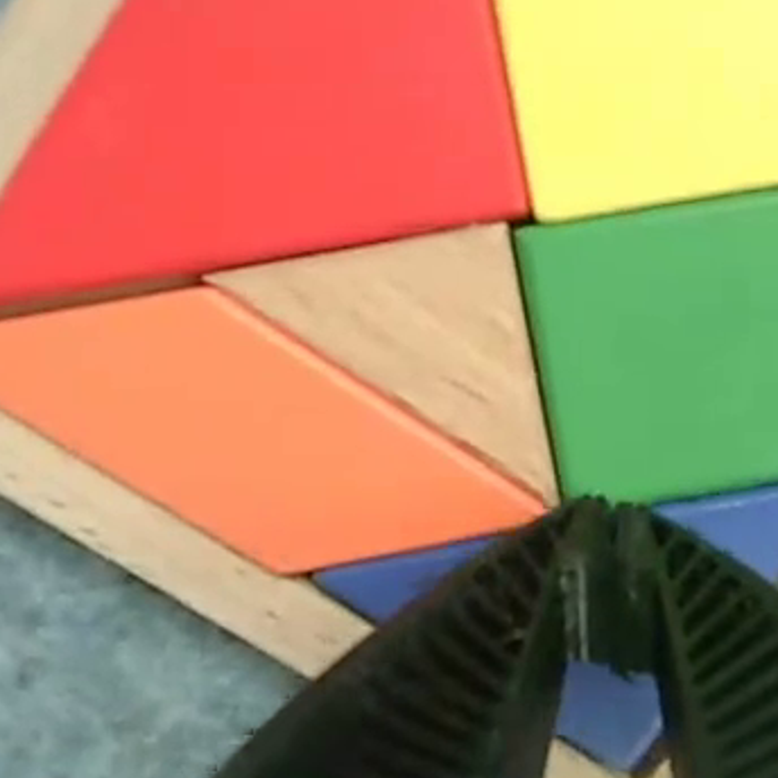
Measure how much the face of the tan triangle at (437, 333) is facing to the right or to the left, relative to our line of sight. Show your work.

Normal (right, down, forward): [-0.20, 0.23, -0.95]
Result: 9° left.

